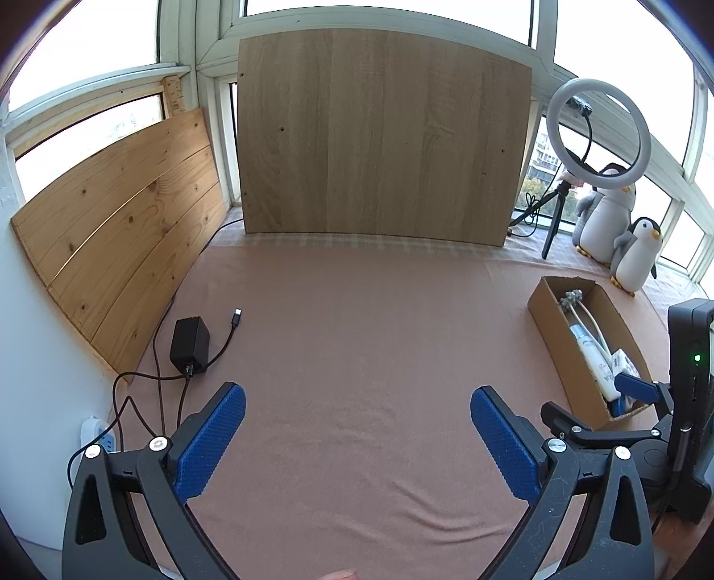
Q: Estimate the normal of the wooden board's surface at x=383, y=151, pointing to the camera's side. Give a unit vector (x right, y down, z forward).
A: (0.00, 0.55, -0.83)
